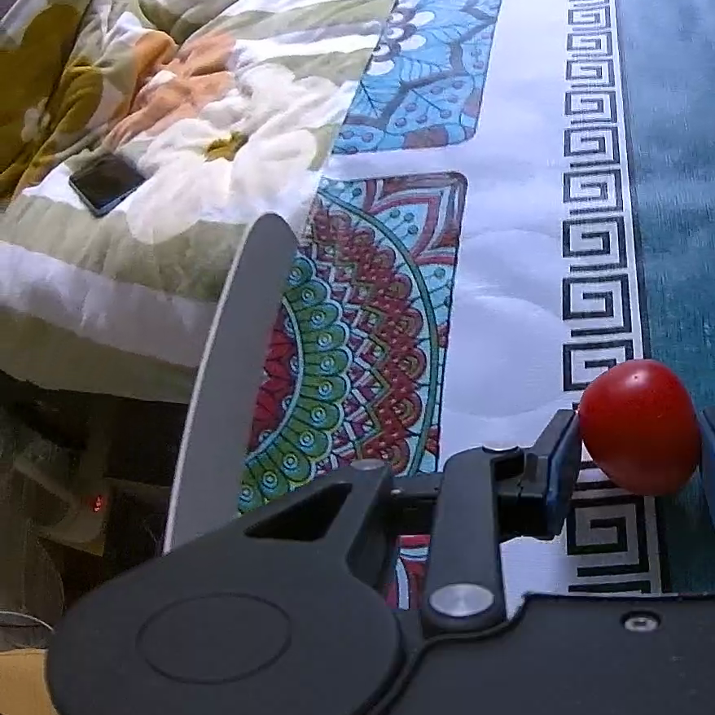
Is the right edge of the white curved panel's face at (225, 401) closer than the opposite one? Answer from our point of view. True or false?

False

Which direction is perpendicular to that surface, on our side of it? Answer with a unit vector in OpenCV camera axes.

(0.91, -0.02, -0.41)

